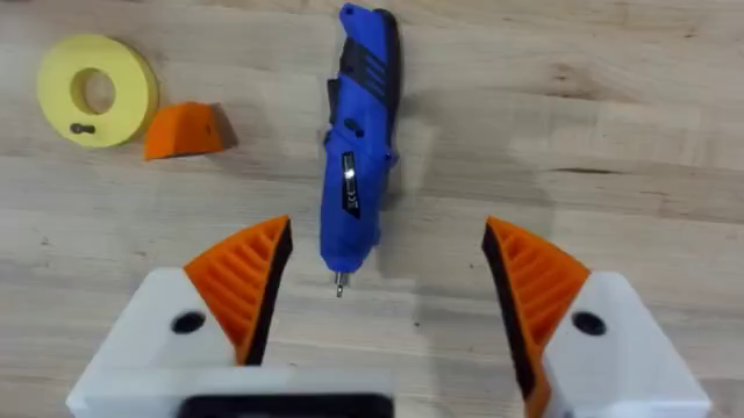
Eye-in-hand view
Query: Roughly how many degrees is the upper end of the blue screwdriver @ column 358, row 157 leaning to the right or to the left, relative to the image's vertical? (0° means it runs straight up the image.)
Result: 8 deg right
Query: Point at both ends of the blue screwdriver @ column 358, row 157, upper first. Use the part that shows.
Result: column 378, row 8 and column 339, row 296
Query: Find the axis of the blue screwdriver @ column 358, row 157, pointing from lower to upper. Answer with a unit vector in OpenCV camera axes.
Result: (0.14, -0.98, -0.13)
